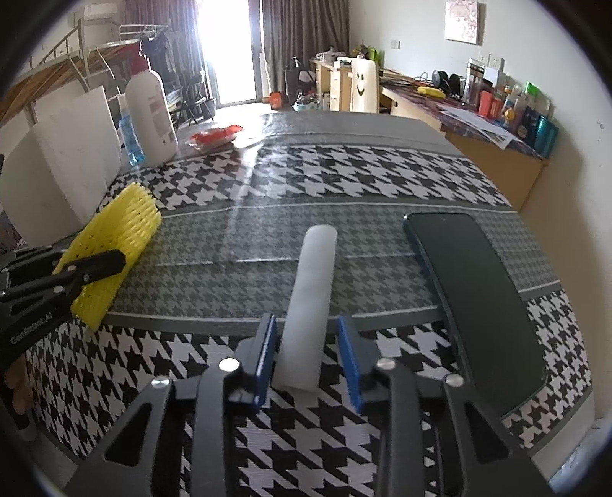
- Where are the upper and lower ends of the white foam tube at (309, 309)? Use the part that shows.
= (323, 224) and (294, 393)
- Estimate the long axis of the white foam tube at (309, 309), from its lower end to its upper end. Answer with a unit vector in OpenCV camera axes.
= (0.16, -0.76, 0.63)
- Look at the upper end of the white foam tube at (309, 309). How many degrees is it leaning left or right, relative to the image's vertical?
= right by 10 deg
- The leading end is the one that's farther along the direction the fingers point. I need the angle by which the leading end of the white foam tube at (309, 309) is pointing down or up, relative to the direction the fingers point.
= up by 38 deg
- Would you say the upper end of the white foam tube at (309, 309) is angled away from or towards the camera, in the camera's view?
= away from the camera
